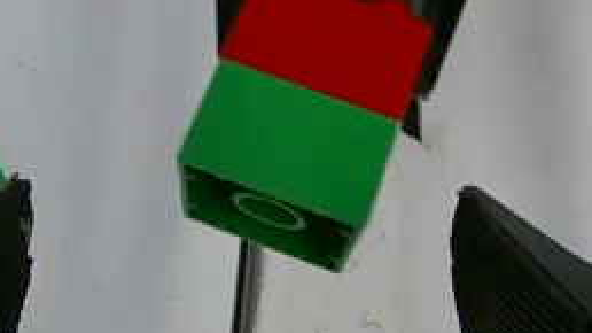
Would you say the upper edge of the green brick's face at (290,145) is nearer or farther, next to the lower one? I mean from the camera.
farther
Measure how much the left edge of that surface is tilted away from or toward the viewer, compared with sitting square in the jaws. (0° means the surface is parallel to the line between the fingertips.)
toward the viewer by 3 deg
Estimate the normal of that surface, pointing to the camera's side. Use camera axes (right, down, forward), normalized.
x=0.08, y=-0.29, z=-0.95
